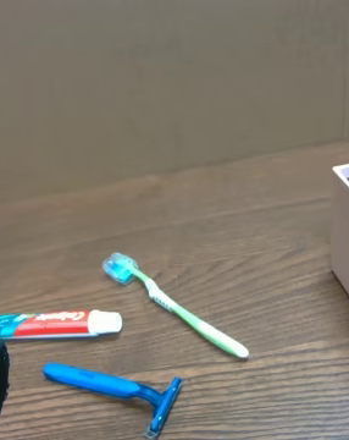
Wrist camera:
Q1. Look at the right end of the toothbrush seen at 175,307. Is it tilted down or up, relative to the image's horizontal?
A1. Down

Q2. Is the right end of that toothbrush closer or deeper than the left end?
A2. Closer

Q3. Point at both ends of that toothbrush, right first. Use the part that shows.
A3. 245,360 and 108,255

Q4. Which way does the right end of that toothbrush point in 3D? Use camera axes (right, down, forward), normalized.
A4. (0.59, 0.30, -0.75)

